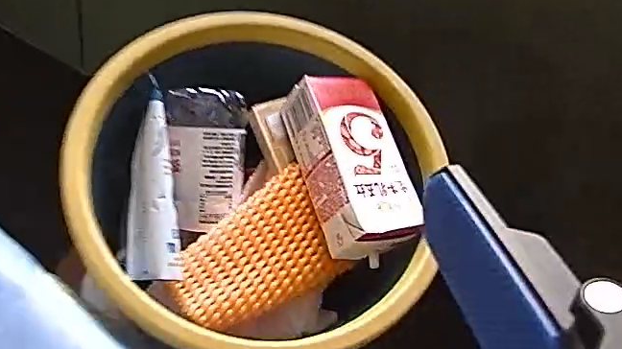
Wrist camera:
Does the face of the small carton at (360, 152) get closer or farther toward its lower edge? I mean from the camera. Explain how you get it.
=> Normal (right, down, forward): x=0.51, y=-0.48, z=-0.72
Result: closer
